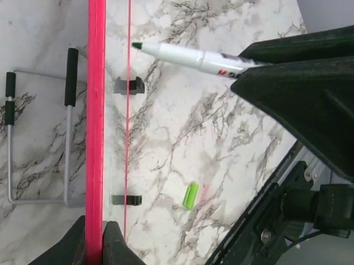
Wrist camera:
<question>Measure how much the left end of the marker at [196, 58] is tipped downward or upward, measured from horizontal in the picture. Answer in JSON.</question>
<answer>{"direction": "up", "degrees": 12}</answer>
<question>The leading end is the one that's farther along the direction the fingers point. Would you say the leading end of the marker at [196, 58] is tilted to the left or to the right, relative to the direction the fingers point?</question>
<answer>Left.</answer>
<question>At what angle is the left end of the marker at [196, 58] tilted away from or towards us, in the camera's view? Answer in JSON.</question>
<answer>{"direction": "towards", "degrees": 4}</answer>
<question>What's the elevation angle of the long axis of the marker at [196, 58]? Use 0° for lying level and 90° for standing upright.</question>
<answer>36 degrees.</answer>
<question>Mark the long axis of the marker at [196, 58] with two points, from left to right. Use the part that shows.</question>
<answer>[131, 45] and [266, 73]</answer>
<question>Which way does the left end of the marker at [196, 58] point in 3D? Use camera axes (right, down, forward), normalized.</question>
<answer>(-0.97, -0.24, -0.06)</answer>
